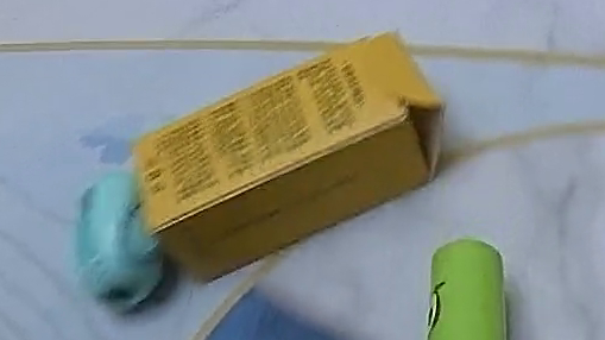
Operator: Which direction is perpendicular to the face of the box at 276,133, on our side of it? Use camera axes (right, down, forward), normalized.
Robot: (-0.33, -0.54, -0.78)
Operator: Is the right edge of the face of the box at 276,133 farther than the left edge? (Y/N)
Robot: N
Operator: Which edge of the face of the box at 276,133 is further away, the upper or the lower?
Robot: Upper
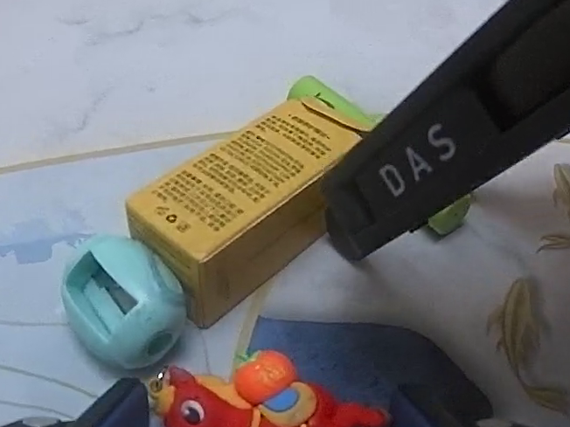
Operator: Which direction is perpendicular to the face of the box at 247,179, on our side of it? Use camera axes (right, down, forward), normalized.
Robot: (0.07, -0.69, -0.73)
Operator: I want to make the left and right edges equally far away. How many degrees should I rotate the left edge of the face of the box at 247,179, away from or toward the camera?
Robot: Turn it away from the camera by 2 degrees
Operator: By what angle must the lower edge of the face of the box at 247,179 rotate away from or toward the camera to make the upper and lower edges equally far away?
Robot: Turn it away from the camera by 46 degrees
